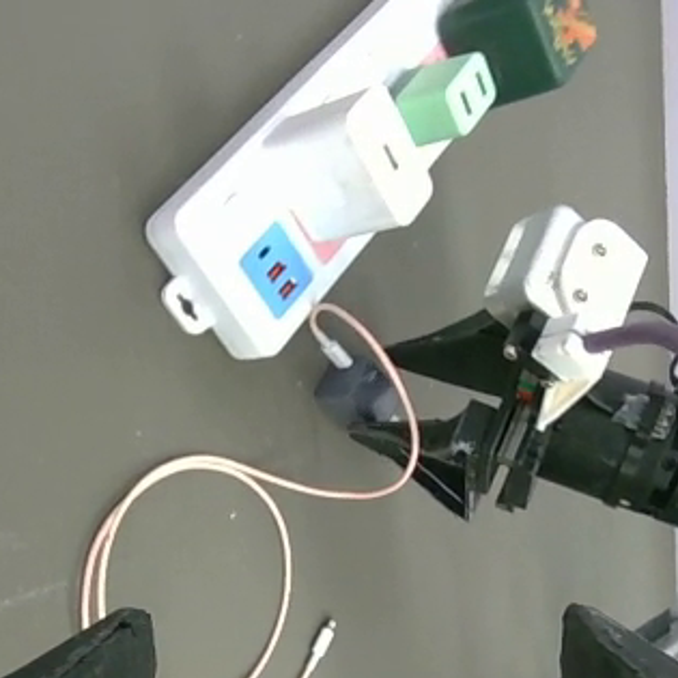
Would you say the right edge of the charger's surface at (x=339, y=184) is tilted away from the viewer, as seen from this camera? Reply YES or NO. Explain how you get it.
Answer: Normal (right, down, forward): [-0.50, 0.67, -0.55]
Result: NO
